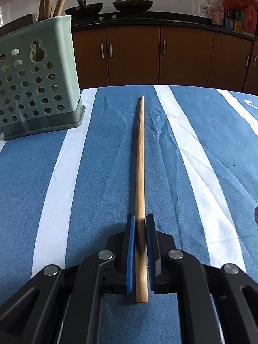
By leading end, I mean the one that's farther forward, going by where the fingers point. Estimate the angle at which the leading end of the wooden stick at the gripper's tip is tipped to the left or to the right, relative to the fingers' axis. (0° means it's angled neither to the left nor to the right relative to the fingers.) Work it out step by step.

Ends: upper x=140, y=95; lower x=140, y=302
Axis, lower to upper (right, down, forward): x=0.05, y=-0.74, z=0.68
Fingers: x=0.06, y=-0.23, z=0.97
Result: 0 degrees

